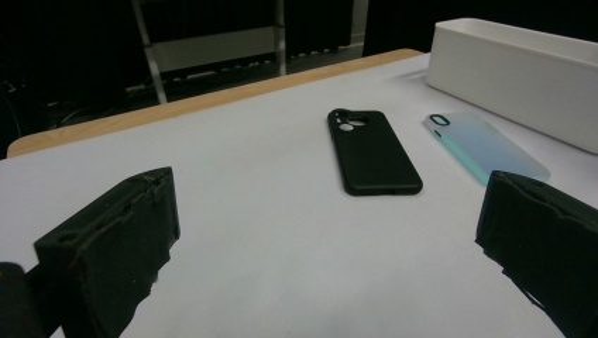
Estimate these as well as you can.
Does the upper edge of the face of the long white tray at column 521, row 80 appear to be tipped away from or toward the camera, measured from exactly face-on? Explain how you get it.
Normal (right, down, forward): (-0.85, 0.35, -0.38)
Result: Toward the camera
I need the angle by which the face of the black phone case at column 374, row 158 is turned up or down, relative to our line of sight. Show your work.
Normal (right, down, forward): (0.02, -0.79, -0.61)
Result: Up by 55 deg
